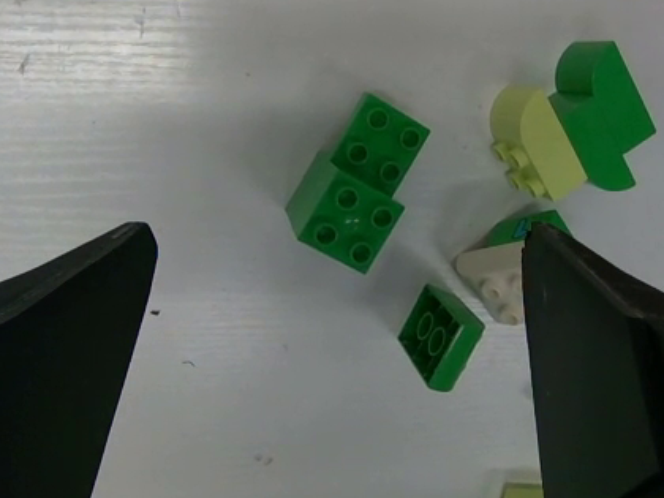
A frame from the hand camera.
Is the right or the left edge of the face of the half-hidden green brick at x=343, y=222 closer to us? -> Left.
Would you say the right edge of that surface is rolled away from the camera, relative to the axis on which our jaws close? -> Yes.
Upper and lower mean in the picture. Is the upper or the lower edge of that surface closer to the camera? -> Upper.
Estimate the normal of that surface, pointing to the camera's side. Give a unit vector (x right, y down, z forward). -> x=0.16, y=0.28, z=-0.95
